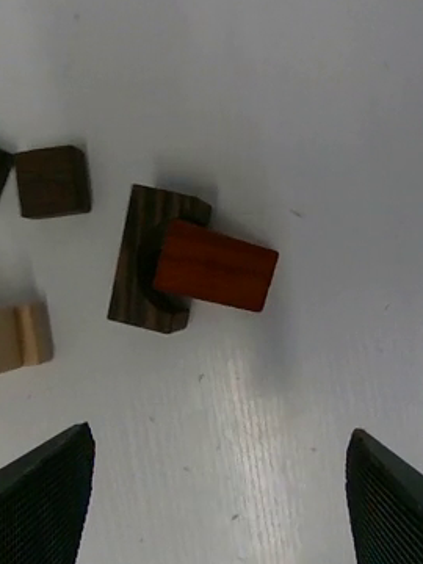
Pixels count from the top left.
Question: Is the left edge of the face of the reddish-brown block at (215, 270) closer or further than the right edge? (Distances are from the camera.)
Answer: closer

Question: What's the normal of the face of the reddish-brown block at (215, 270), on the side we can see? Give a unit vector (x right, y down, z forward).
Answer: x=0.51, y=0.17, z=-0.84

